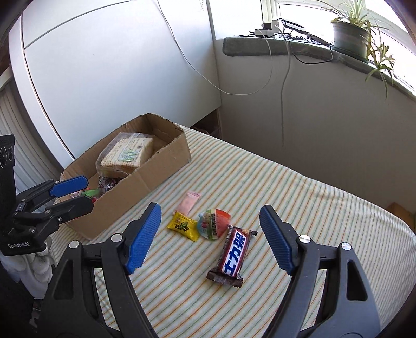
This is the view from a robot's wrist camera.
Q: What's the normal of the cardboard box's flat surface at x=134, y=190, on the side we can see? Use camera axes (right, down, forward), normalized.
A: [0.72, 0.50, -0.47]
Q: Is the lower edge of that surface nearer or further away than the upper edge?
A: further away
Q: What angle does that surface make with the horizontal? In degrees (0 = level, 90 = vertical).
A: 85 degrees
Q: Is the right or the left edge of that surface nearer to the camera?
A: left
